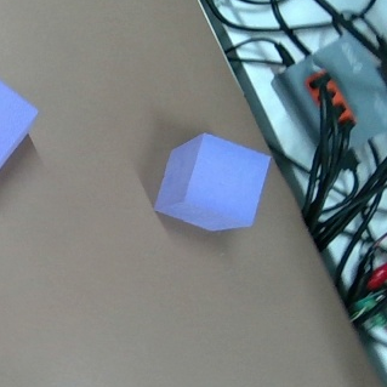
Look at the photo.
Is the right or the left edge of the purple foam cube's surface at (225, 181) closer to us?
the left edge

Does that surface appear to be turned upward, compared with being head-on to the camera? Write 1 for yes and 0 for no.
1

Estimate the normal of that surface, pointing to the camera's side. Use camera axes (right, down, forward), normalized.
(0.45, -0.13, -0.88)

